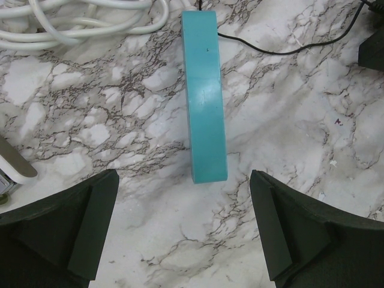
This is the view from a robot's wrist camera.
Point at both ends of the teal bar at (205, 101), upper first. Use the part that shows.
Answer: (198, 9) and (211, 182)
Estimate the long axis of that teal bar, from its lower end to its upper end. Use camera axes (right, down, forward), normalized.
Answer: x=-0.07, y=-1.00, z=0.01
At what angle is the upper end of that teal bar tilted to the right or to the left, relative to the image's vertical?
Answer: 4° left.
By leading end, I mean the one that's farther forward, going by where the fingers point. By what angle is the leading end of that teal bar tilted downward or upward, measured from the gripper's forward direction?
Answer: 40° up.
